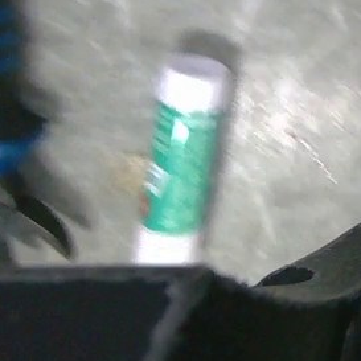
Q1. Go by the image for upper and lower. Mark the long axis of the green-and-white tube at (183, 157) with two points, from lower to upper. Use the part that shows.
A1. (165, 265) and (201, 55)

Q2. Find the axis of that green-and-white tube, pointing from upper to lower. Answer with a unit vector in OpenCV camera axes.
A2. (-0.10, 0.86, 0.51)

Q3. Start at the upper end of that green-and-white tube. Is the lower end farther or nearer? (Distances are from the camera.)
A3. farther

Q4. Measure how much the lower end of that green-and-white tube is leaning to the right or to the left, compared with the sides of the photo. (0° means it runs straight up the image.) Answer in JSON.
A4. {"direction": "left", "degrees": 10}

